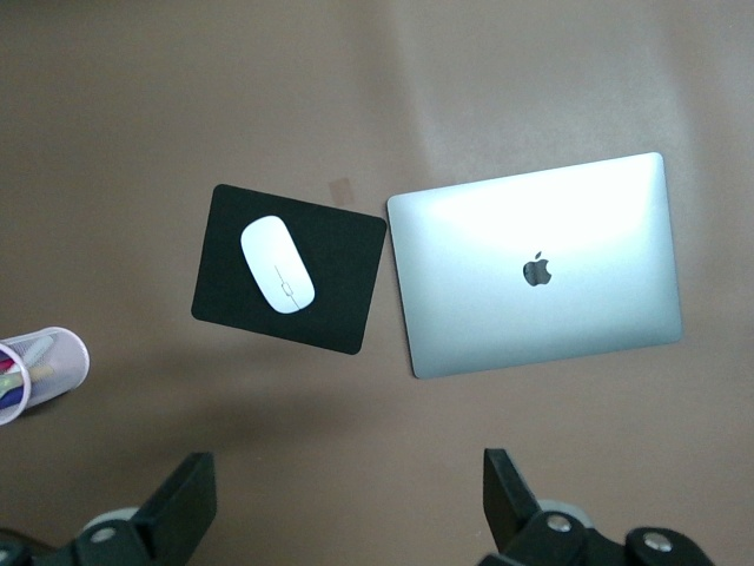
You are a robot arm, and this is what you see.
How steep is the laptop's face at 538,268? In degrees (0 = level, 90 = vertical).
0 degrees.
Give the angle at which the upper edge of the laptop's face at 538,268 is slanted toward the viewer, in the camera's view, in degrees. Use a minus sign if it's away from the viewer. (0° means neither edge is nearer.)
2
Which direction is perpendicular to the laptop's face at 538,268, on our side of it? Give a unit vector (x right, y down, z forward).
x=-0.07, y=0.07, z=-1.00
